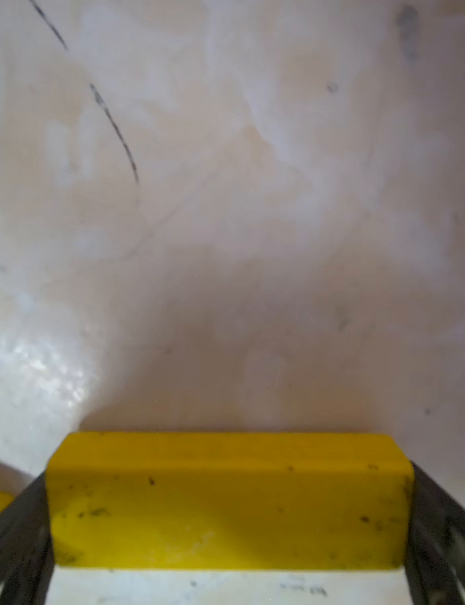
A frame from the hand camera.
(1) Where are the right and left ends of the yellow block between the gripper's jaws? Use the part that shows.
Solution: 421,505 and 42,495
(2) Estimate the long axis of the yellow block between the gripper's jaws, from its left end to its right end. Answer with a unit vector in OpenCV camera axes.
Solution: (1.00, 0.02, 0.04)
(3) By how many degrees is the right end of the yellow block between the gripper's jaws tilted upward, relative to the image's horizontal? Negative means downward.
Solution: -2
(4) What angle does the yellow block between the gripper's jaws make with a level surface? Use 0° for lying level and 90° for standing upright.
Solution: 2°
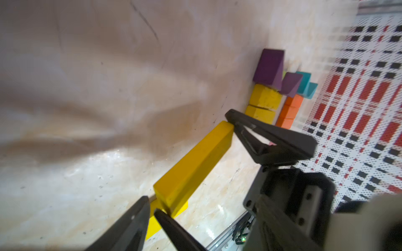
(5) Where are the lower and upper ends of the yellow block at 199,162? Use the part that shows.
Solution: 161,206 and 232,124
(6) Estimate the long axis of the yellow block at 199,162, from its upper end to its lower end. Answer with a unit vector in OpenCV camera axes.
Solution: (-0.63, 0.53, -0.57)
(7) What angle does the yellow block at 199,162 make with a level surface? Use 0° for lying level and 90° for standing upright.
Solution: 10°
